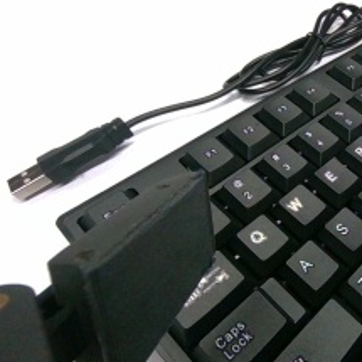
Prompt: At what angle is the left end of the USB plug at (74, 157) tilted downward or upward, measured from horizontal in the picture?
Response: Down by 30 degrees

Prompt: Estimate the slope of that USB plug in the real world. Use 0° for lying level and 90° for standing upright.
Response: 7 degrees

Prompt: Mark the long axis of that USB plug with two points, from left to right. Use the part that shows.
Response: (11, 193) and (126, 126)

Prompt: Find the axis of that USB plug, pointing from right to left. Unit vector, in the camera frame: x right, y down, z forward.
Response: [-0.79, 0.61, -0.10]

